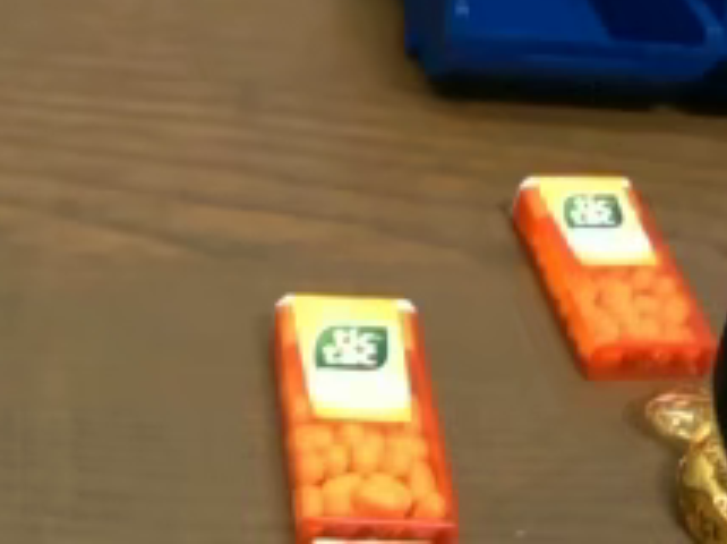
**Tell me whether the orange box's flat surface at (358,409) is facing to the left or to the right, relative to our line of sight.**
Right.

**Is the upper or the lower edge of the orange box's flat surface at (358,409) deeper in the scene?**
Upper.

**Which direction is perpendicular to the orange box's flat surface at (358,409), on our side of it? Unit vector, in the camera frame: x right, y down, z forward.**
[0.18, -0.63, -0.75]

